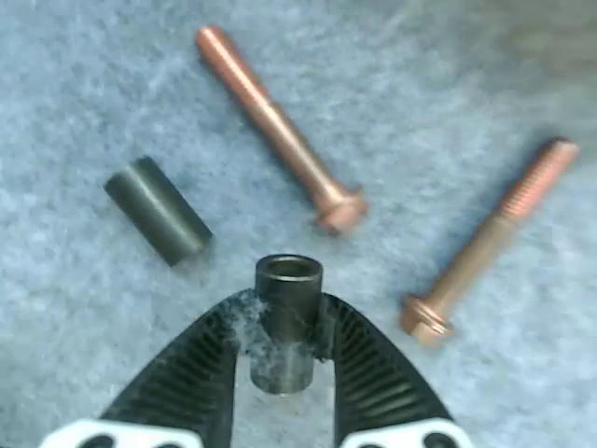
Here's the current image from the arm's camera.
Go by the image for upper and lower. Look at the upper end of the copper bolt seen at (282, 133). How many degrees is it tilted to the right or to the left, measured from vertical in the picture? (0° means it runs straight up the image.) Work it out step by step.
Ends: upper (202, 27); lower (352, 226)
Result: left by 37 degrees
